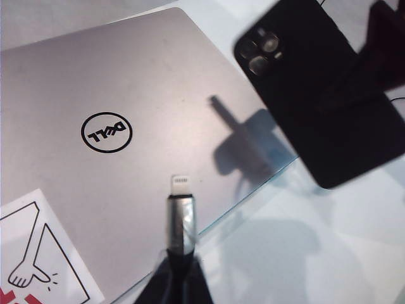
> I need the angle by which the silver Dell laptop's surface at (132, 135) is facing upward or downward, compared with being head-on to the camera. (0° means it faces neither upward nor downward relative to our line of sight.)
Up by 31°
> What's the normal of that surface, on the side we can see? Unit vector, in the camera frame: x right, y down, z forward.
(0.27, -0.47, -0.84)
